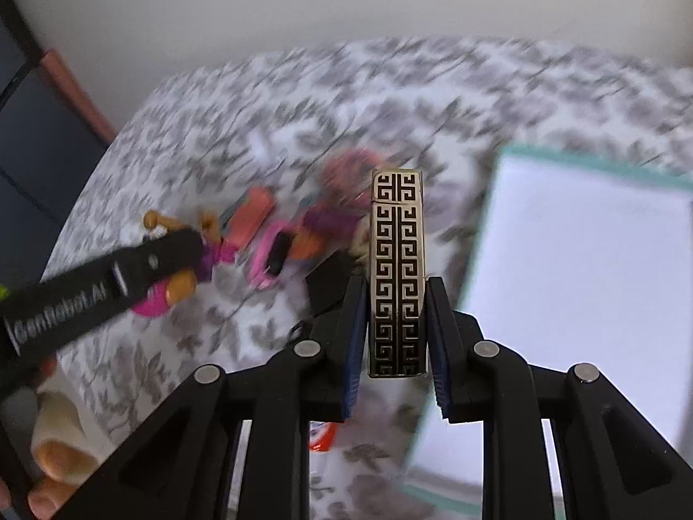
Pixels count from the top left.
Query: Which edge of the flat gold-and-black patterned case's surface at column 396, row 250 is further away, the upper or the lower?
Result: upper
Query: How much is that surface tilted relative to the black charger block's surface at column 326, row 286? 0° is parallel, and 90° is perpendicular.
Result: 44°
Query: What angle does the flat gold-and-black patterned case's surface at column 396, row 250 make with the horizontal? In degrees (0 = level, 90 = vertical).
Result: 19°
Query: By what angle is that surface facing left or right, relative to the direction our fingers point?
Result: 2° right
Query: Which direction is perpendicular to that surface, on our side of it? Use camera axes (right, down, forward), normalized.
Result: [-0.11, -0.18, -0.98]
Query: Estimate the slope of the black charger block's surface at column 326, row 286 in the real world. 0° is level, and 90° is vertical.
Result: 32°
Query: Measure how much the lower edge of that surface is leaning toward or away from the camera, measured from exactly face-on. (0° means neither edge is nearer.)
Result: 6° toward
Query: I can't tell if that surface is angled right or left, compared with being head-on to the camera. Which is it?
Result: left
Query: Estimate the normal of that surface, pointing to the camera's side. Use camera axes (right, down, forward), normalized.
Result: [-0.77, -0.11, -0.63]
